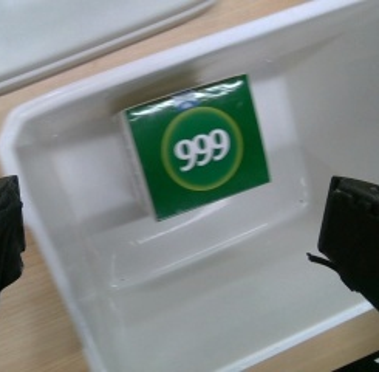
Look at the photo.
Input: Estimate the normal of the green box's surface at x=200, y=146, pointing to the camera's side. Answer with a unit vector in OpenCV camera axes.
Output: (0.33, 0.17, -0.93)
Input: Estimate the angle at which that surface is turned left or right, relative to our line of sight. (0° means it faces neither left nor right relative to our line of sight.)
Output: 21° right
